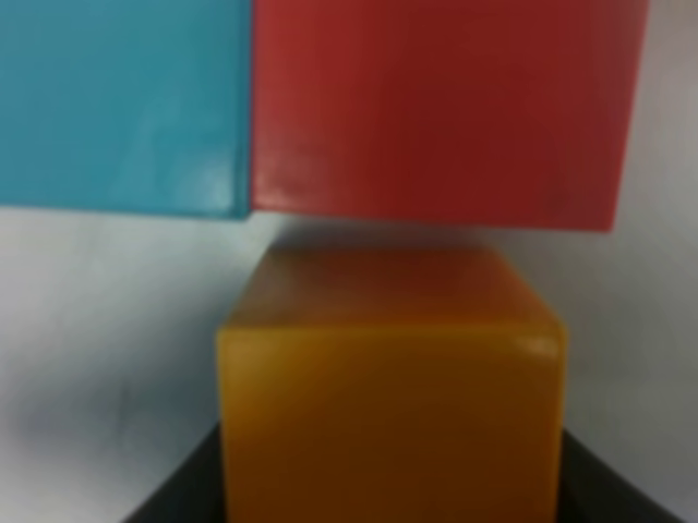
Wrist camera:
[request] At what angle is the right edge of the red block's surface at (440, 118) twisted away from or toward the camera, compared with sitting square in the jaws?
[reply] Toward by 2 degrees.
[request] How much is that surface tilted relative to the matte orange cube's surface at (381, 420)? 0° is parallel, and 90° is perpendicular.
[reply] 8 degrees.
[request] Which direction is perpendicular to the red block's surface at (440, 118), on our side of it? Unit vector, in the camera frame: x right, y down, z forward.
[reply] [0.00, 0.20, -0.98]
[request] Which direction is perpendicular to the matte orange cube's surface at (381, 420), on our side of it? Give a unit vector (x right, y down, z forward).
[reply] [-0.02, 0.34, -0.94]
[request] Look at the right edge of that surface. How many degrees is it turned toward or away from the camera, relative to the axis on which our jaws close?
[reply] Toward by 3 degrees.
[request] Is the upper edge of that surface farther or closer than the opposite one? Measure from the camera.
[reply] Closer.
